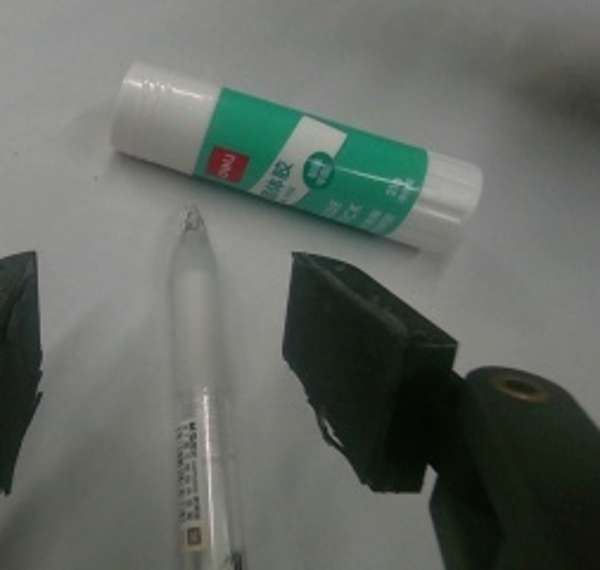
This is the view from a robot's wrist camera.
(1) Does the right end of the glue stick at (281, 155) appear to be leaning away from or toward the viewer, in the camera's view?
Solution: away from the viewer
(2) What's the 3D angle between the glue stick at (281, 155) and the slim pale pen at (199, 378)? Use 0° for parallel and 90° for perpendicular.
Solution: 73 degrees
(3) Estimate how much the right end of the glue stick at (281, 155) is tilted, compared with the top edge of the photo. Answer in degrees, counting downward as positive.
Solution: 19
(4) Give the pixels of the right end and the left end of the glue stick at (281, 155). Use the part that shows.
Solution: (468, 218) and (117, 100)
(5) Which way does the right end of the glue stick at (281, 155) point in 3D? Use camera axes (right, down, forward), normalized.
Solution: (0.91, 0.34, 0.25)
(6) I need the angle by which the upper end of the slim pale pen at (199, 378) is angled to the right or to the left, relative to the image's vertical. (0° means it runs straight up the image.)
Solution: to the left by 4 degrees
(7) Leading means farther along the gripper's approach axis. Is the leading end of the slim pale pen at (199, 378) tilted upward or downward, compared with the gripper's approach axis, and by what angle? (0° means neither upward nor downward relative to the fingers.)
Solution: upward by 37 degrees
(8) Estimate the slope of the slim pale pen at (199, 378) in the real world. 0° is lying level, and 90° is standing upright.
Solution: 2 degrees
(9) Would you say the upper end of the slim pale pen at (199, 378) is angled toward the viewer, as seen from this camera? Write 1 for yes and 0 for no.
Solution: 0
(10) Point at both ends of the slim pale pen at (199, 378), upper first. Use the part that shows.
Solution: (187, 208) and (211, 569)
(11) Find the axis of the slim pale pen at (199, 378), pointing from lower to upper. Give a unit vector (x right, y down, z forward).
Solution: (-0.17, -0.82, 0.55)
